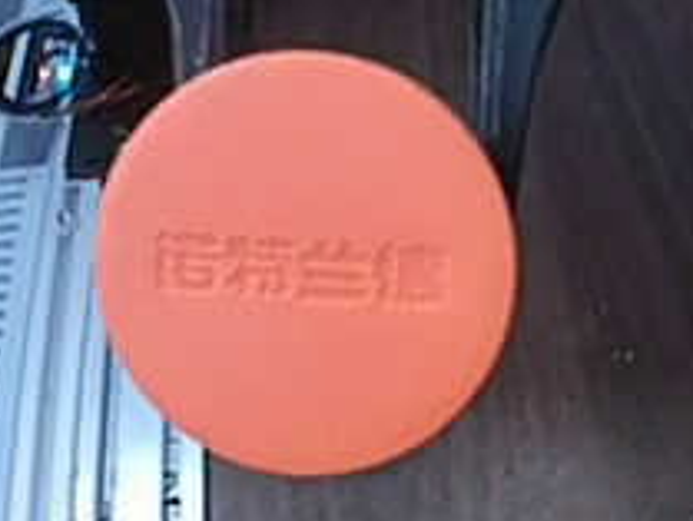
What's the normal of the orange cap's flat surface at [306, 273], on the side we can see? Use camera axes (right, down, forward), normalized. [-0.04, 0.12, -0.99]
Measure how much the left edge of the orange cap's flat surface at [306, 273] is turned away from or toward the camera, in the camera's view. 4 deg away from the camera
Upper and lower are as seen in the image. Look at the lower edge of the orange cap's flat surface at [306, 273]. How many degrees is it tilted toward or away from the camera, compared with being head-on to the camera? 8 deg away from the camera
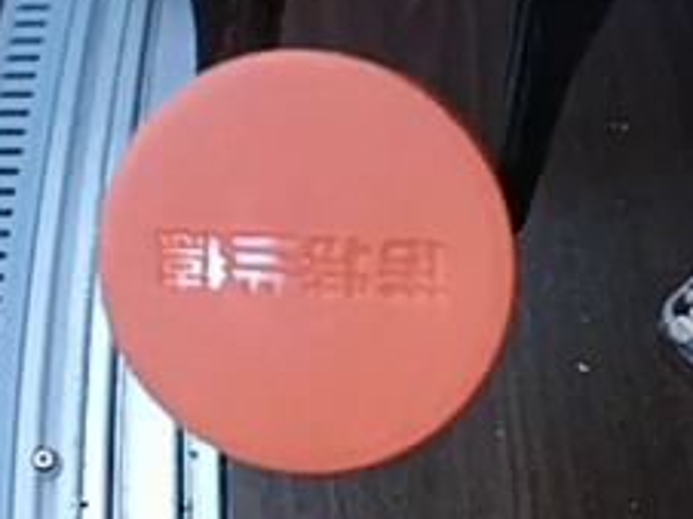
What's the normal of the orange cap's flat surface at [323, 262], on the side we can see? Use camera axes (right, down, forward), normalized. [-0.10, 0.10, -0.99]
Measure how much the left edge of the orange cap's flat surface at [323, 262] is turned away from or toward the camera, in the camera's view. 7 deg away from the camera
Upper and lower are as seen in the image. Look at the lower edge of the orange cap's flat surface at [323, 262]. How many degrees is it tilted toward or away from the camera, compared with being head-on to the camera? 6 deg away from the camera
